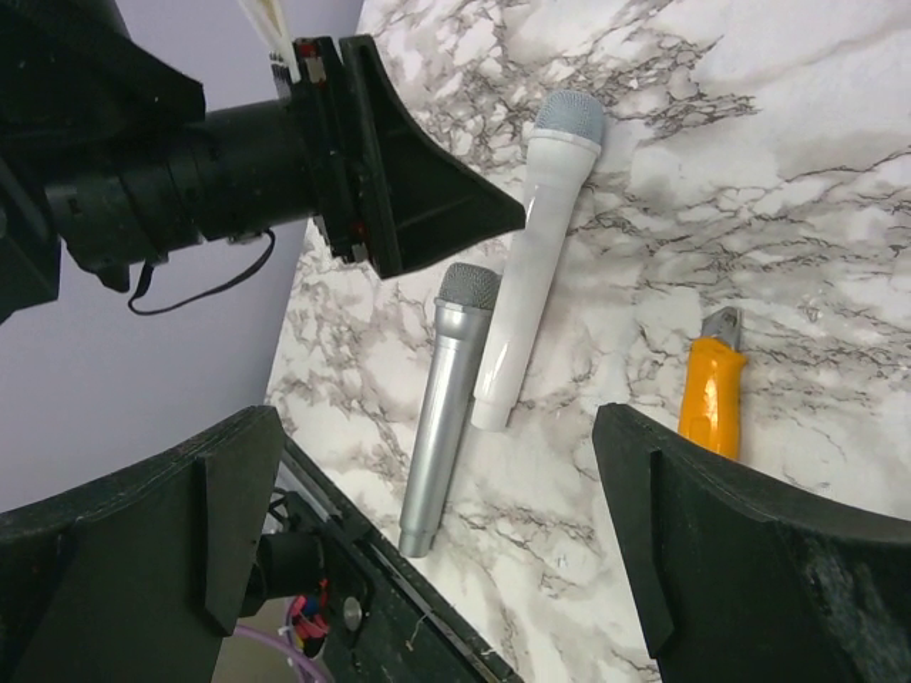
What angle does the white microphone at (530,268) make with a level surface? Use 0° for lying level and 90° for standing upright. 3 degrees
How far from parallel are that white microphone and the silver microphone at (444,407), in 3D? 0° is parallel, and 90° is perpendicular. 3 degrees
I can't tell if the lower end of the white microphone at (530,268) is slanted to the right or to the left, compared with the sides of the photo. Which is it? Left
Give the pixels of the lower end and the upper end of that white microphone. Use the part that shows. (484,429) and (579,92)
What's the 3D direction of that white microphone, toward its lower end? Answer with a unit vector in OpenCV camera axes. [-0.25, 0.95, 0.18]
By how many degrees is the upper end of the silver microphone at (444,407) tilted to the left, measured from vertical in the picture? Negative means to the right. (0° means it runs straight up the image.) -12
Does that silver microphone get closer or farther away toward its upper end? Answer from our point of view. Closer
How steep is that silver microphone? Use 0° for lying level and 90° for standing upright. 6 degrees
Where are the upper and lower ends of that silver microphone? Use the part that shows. (473,265) and (413,557)
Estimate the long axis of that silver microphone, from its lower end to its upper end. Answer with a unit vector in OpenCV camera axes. [0.20, -0.96, -0.18]
